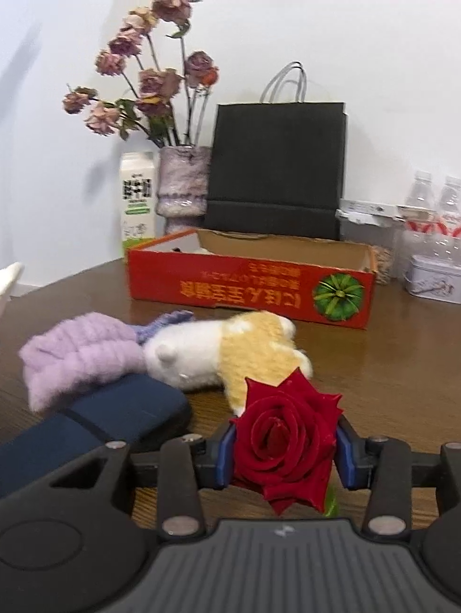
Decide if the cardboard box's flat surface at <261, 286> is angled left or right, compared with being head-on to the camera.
Left.
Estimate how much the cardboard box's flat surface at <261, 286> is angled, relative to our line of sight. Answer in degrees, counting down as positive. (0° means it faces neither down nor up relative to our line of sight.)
18
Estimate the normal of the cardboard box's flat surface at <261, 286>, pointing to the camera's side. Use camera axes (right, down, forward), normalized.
[-0.33, 0.35, -0.87]
